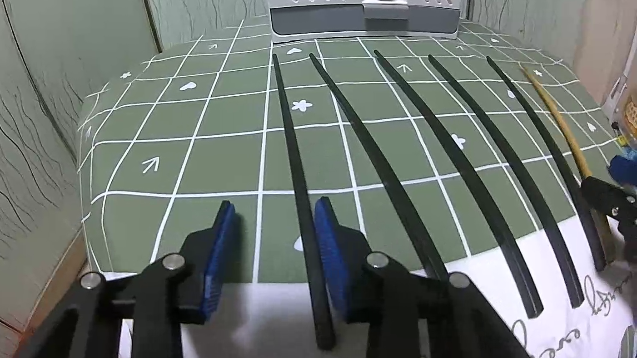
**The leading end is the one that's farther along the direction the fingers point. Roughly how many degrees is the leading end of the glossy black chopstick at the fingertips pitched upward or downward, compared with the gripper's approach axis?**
25° upward.

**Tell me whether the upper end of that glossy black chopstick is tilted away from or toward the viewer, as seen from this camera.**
Away from the viewer.

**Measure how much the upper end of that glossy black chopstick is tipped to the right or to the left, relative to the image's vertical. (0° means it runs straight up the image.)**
10° to the left.

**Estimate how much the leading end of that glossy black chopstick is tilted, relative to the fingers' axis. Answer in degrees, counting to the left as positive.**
4

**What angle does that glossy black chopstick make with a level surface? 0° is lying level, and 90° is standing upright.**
0°.

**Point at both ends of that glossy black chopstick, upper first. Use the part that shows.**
(274, 54) and (326, 350)

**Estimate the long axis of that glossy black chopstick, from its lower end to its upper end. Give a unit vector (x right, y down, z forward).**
x=-0.19, y=-0.74, z=0.65

